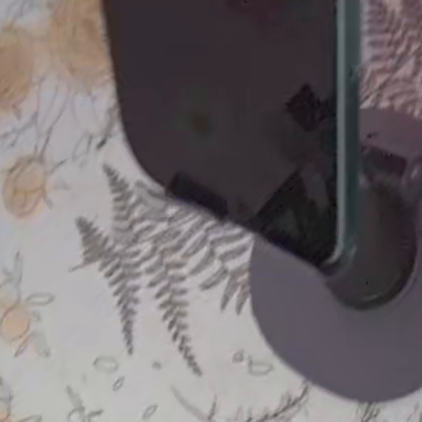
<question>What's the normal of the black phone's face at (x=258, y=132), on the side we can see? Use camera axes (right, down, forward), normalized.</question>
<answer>[-0.65, 0.38, -0.66]</answer>
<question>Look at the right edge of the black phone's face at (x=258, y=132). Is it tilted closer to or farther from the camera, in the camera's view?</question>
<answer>Closer</answer>
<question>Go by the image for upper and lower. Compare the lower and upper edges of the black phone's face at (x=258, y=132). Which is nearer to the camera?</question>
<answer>Upper</answer>
